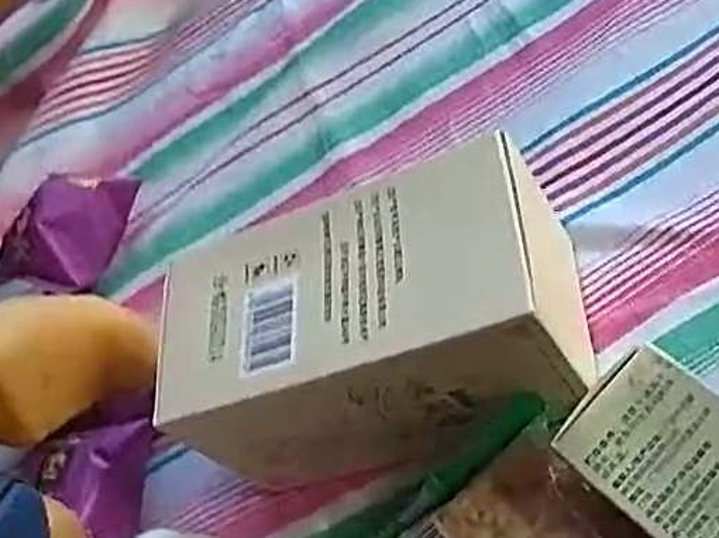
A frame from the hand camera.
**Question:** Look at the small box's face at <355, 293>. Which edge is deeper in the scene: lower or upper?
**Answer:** The upper edge.

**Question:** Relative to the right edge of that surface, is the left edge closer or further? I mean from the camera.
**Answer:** Further.

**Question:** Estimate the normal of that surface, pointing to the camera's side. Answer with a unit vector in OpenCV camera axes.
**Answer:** [-0.48, -0.51, -0.71]

